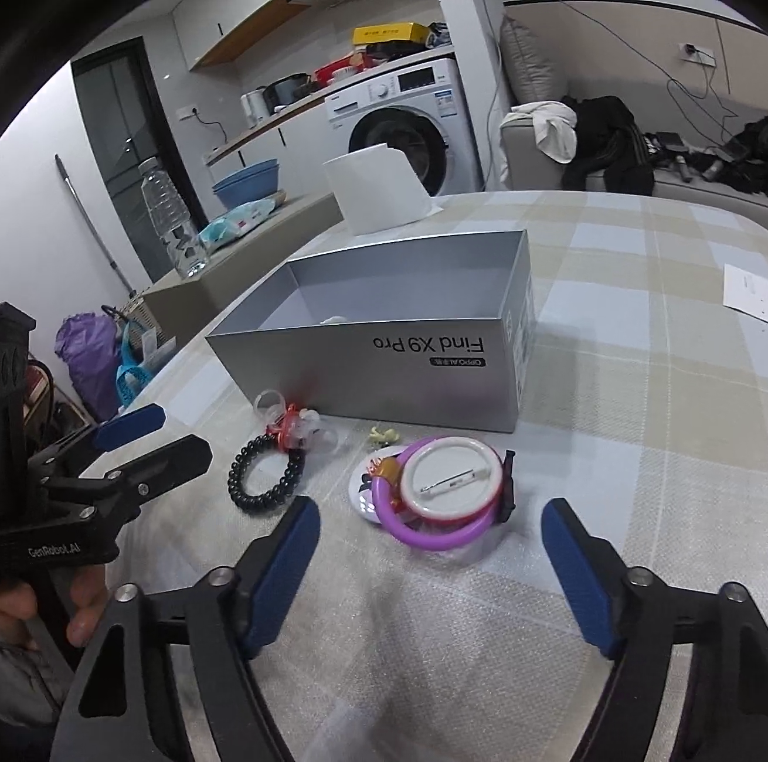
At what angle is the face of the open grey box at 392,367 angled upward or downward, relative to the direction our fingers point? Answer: downward by 35 deg
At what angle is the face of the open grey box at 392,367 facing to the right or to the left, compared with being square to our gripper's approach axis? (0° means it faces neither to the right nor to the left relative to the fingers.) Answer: to the left by 21 deg
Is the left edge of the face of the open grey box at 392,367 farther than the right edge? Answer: yes
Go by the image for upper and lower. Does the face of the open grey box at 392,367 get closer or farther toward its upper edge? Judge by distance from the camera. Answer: closer
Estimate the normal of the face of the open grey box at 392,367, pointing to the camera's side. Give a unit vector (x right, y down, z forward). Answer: [-0.39, 0.68, -0.62]
